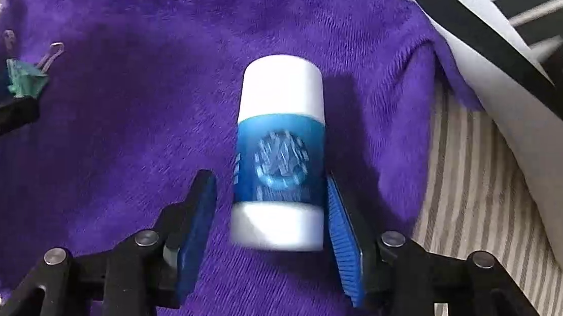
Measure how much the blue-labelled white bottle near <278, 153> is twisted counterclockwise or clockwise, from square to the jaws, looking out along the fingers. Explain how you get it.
Ends: upper <281, 54>; lower <275, 250>
Axis, lower to upper (right, down, forward): [0.02, -0.96, 0.28]
Fingers: [-0.04, -0.43, 0.90]
Result: Clockwise by 3°
